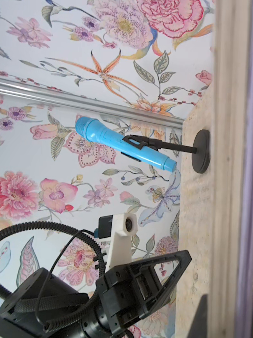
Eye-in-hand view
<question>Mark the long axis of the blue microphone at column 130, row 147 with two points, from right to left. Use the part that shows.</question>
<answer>column 175, row 168 and column 76, row 122</answer>
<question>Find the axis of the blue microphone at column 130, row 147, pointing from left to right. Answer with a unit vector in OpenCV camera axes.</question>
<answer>[0.84, 0.38, -0.39]</answer>
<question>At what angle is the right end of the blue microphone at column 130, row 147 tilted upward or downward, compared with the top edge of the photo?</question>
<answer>25 degrees down</answer>
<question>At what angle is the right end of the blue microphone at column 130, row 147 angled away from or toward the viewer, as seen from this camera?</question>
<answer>25 degrees toward</answer>
